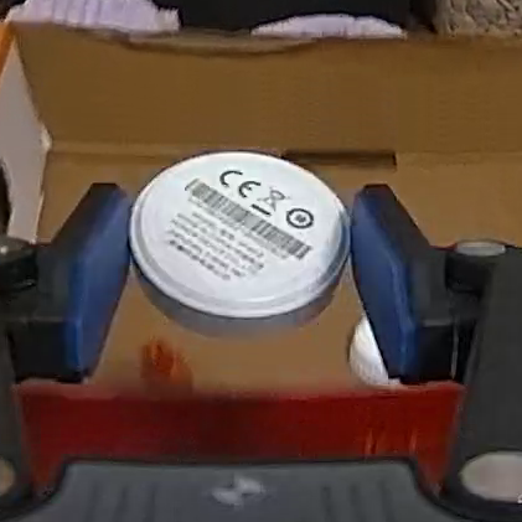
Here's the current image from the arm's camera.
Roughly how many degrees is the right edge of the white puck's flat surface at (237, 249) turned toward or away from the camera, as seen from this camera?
Away by 2 degrees
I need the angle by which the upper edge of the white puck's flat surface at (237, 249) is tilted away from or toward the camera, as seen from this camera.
Away by 37 degrees
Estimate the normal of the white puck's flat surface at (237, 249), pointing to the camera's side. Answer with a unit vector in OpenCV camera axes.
(0.04, -0.59, -0.81)
